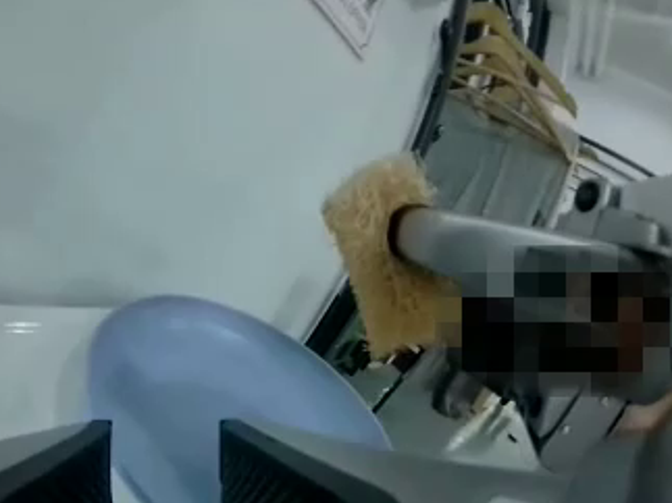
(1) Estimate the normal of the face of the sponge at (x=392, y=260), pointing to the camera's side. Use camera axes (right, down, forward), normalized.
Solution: x=0.11, y=0.02, z=-0.99
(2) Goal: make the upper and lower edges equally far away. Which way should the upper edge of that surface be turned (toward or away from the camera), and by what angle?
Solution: Turn it 3° away from the camera
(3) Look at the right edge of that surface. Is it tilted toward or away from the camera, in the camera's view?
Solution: Away
